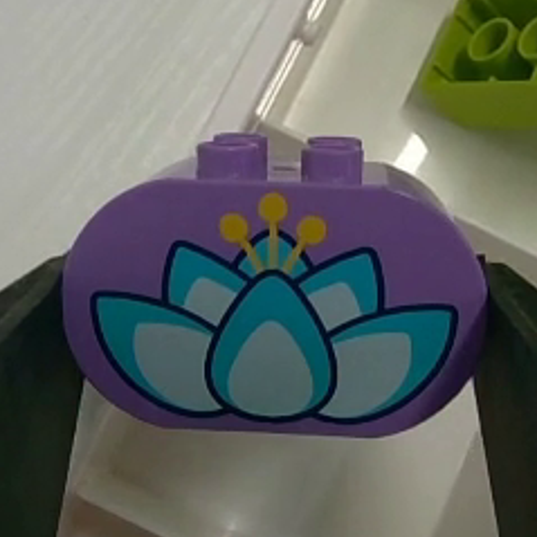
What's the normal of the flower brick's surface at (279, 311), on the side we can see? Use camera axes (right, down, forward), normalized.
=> x=-0.08, y=0.28, z=-0.96
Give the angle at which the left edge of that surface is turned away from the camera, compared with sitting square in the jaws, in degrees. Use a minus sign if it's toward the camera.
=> 2
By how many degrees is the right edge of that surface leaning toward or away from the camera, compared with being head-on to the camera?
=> toward the camera by 4 degrees
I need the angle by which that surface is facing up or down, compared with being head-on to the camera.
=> down by 19 degrees
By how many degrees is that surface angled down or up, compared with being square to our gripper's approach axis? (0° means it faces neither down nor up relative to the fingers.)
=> up by 40 degrees
